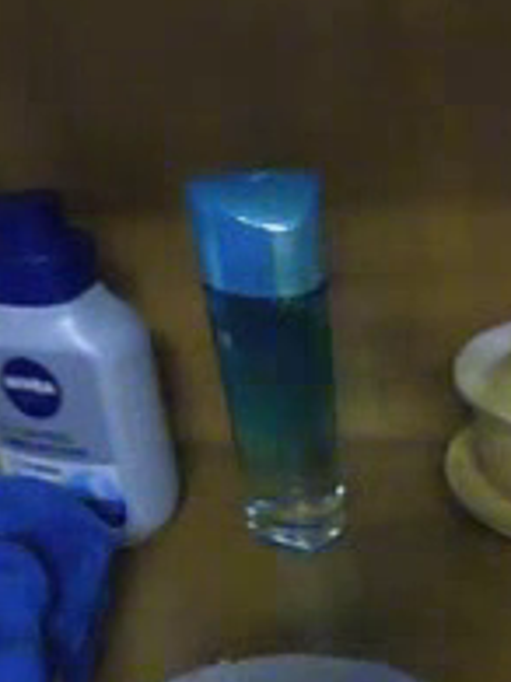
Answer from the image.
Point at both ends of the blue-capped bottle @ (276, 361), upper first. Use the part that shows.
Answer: (249, 172) and (301, 551)
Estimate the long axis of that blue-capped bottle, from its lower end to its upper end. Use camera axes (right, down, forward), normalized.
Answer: [-0.11, -0.85, -0.52]
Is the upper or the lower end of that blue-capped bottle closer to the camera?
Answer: Upper.
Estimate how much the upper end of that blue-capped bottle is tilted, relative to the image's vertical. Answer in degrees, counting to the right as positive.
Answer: -8
